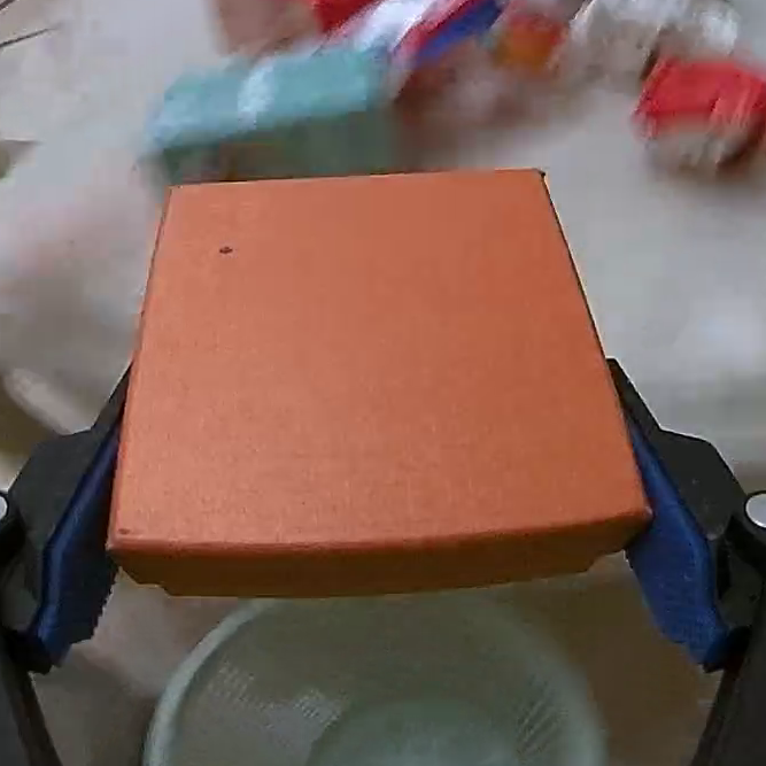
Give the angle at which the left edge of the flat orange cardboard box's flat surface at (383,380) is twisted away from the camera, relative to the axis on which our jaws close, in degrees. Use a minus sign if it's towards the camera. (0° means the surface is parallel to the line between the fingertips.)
1
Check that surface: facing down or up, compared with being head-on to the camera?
Up.
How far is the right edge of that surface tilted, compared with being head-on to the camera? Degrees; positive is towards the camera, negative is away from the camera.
1
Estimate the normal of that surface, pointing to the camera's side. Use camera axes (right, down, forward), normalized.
(-0.01, -0.55, -0.84)
